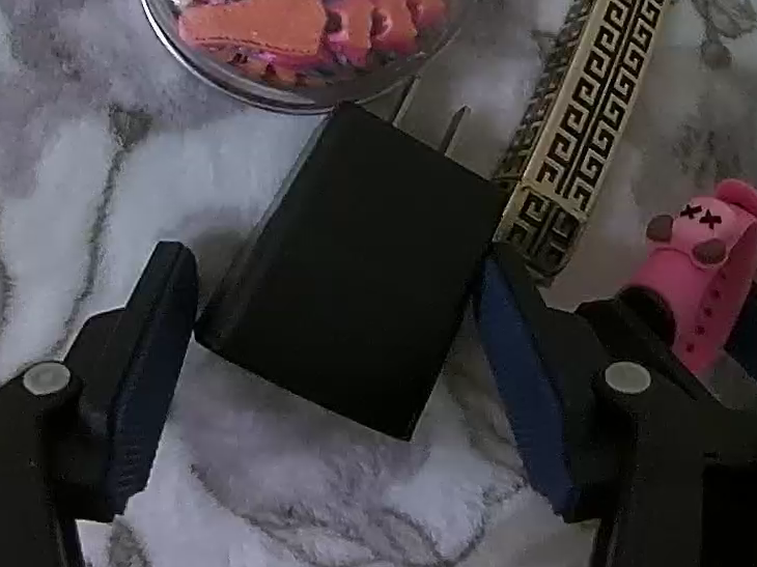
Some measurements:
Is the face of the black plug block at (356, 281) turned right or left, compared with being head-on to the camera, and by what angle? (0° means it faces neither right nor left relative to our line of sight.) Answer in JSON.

{"direction": "right", "degrees": 15}

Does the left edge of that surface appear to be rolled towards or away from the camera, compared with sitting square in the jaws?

Towards

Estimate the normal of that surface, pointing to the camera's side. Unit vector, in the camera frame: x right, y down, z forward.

x=0.28, y=0.03, z=-0.96

